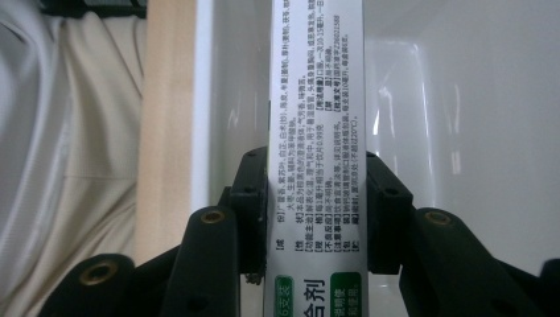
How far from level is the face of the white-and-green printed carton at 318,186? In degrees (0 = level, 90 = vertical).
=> 4°.
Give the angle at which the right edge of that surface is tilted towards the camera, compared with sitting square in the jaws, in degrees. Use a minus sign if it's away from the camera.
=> 2
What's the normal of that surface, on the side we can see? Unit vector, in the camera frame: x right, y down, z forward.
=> x=-0.02, y=-0.20, z=-0.98
